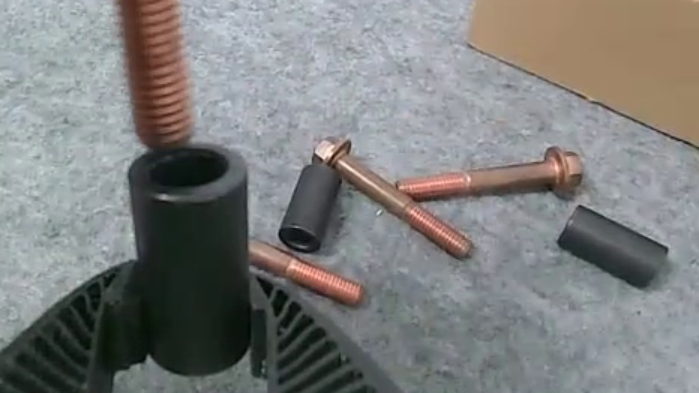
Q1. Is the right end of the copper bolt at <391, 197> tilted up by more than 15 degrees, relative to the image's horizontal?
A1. no

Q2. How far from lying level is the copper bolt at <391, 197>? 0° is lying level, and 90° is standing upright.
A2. 5 degrees

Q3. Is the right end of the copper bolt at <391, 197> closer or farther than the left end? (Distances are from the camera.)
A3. closer

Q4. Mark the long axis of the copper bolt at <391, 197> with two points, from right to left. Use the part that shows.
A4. <469, 255> and <318, 143>

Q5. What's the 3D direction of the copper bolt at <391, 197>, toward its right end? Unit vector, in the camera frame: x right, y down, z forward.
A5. x=0.77, y=0.60, z=-0.24

